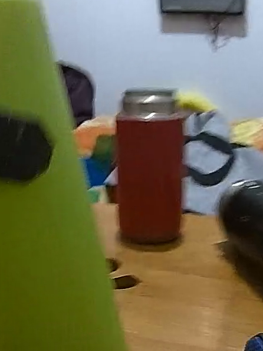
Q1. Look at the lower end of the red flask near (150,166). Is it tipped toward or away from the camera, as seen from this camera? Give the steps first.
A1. Ends: lower (151,243); upper (147,89)
Axis, upper to lower (right, down, forward): (0.04, 0.97, 0.26)
Result: away

